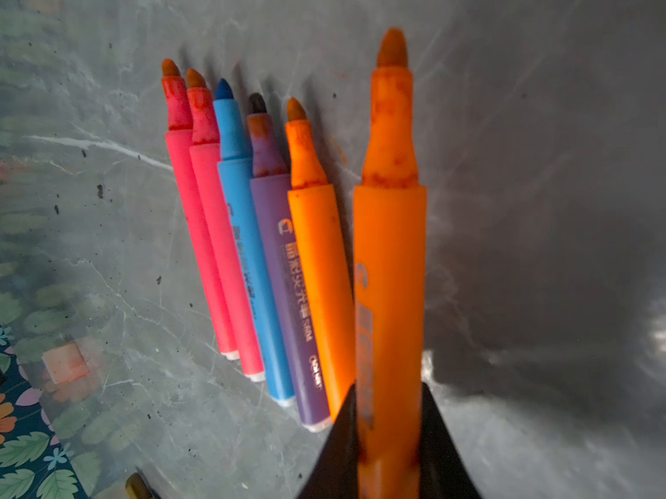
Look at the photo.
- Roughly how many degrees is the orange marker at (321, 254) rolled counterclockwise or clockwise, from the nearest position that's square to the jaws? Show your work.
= Ends: upper (296, 98); lower (348, 414)
Axis, lower to upper (right, down, forward): x=-0.16, y=-0.97, z=-0.19
Fingers: x=0.15, y=-0.50, z=0.85
Result: Counterclockwise by 8°.
